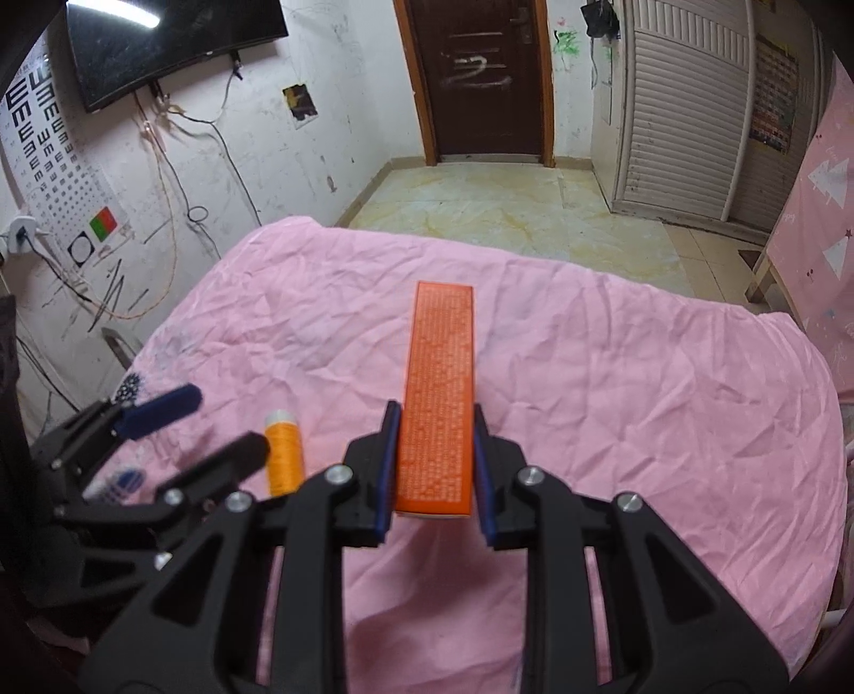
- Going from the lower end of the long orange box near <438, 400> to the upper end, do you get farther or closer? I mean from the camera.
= Farther
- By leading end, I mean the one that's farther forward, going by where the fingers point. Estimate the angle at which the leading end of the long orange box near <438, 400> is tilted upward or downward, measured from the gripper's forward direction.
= 44 degrees upward
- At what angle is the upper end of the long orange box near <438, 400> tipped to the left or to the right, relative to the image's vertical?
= 4 degrees to the right
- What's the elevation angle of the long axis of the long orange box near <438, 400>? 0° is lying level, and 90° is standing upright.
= 7 degrees
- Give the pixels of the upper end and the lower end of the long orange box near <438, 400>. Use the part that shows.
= <445, 283> and <430, 516>
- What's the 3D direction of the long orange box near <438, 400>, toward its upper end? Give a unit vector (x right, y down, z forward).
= [0.08, -0.87, 0.48]
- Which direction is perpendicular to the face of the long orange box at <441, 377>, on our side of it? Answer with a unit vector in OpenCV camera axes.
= [0.00, -0.50, -0.87]
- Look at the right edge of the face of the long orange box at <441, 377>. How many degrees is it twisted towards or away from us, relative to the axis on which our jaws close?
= 1 degree away from us
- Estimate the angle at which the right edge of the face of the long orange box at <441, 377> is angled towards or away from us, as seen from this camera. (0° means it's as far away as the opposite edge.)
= 3 degrees away from us
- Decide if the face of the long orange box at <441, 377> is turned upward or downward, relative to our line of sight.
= Upward
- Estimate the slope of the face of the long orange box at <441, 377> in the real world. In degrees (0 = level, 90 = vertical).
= 12 degrees
